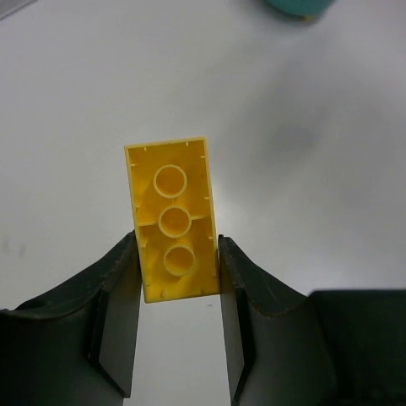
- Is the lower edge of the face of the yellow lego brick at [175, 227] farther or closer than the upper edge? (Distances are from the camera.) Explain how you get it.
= Normal (right, down, forward): [0.11, 0.07, -0.99]
Result: Farther
